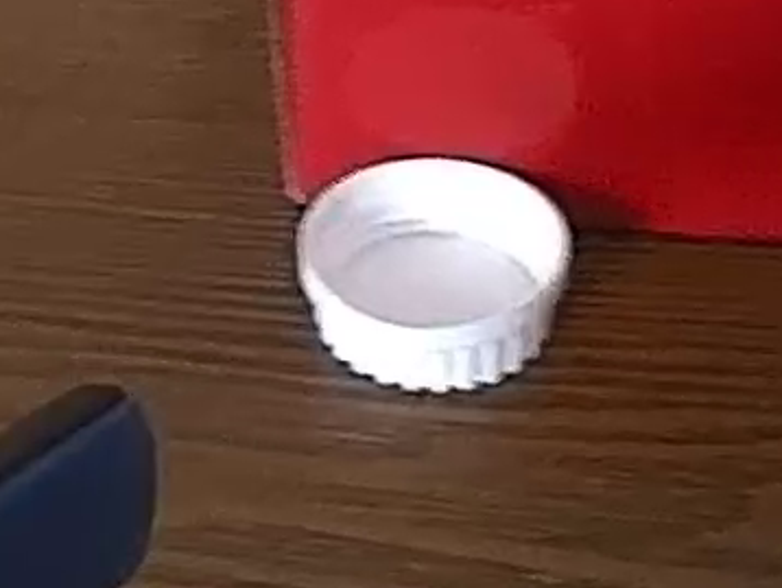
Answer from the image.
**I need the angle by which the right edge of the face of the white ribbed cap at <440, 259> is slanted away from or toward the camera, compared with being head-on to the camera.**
1° toward.

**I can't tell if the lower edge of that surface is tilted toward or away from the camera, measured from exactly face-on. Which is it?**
Toward.

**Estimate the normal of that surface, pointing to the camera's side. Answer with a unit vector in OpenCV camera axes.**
x=-0.03, y=-0.57, z=-0.82

